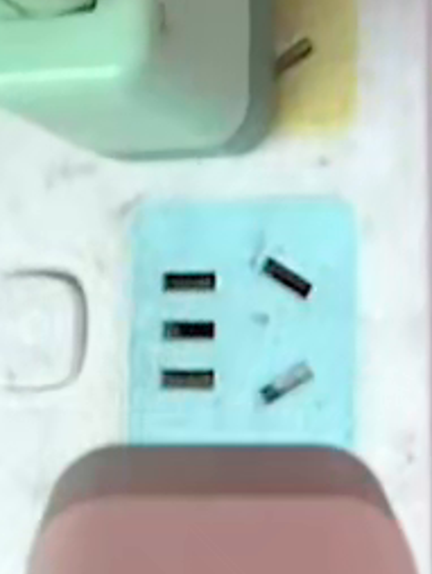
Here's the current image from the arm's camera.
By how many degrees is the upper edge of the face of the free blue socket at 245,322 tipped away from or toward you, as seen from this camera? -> away by 2°
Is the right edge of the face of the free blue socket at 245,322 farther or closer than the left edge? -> closer
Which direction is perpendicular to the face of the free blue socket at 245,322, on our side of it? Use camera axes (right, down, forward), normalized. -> (-0.34, -0.05, -0.94)
